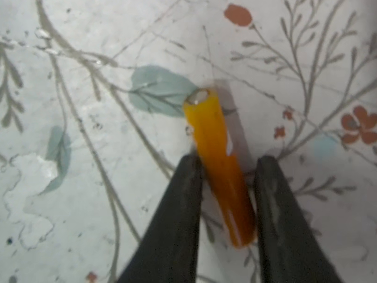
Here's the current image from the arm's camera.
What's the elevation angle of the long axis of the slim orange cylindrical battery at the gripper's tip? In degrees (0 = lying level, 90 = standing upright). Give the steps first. Ends: upper x=197, y=90; lower x=248, y=244
Axis, lower to upper (right, down, forward): (-0.34, -0.83, -0.44)
Up: (-0.09, 0.52, -0.85)
Result: 1 deg
